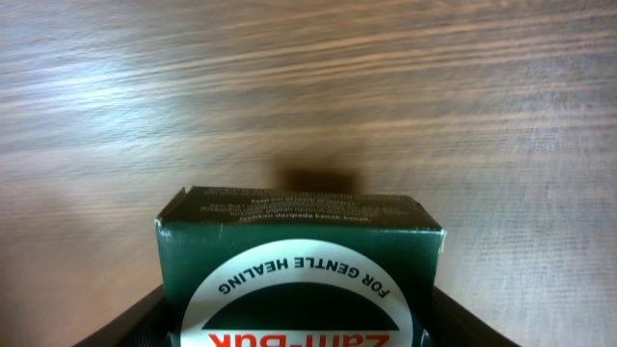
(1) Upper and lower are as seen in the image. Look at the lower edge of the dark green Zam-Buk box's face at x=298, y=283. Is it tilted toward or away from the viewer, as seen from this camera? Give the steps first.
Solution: Normal (right, down, forward): (0.05, 0.26, -0.97)
Result: away from the viewer
